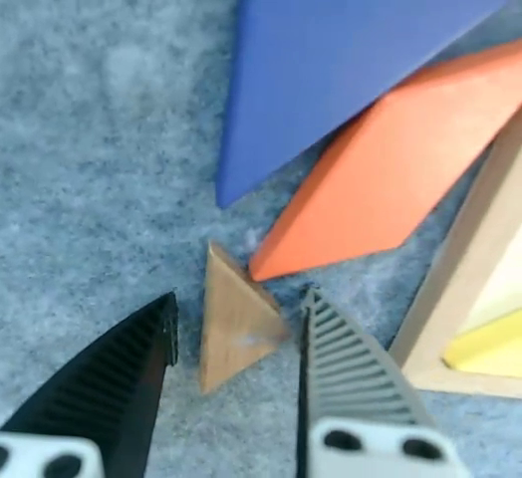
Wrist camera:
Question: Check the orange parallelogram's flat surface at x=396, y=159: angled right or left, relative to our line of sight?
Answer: Right.

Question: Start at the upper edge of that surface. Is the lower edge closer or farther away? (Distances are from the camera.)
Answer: Farther away.

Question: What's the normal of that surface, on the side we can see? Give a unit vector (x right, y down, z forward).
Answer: (0.11, 0.49, -0.86)

